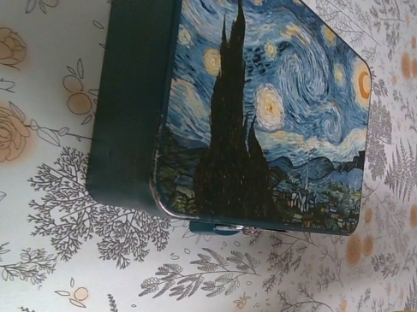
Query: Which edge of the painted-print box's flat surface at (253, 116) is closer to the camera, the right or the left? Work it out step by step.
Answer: Normal (right, down, forward): (0.63, -0.06, -0.77)
Result: Left.
